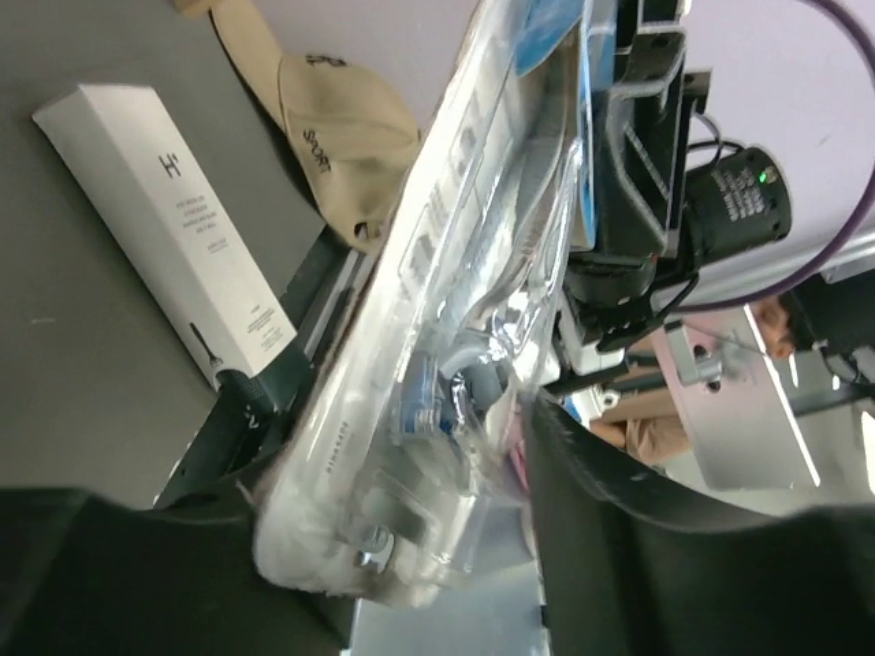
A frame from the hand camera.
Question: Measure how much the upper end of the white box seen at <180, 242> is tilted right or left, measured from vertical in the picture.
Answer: left by 31 degrees

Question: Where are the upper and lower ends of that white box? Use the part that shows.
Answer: <83, 85> and <259, 372>

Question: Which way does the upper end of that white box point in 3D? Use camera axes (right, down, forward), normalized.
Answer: (-0.42, -0.86, -0.28)

